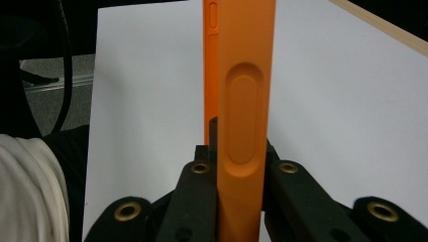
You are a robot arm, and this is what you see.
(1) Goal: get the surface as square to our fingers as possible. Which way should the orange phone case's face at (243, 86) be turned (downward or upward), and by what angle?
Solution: 0°
